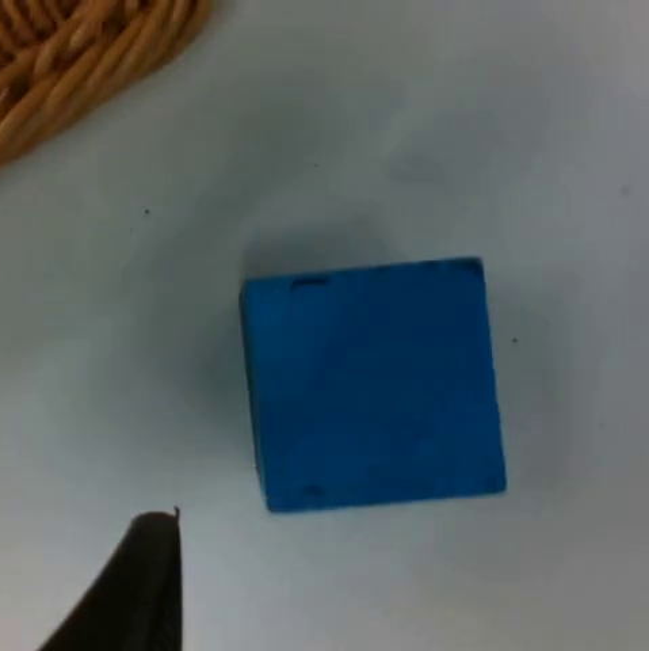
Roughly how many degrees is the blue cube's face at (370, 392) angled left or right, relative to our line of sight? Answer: 11 degrees right
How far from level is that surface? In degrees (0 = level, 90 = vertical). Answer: 1 degree
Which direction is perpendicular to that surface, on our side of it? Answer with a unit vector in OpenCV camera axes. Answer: (0.13, -0.08, -0.99)
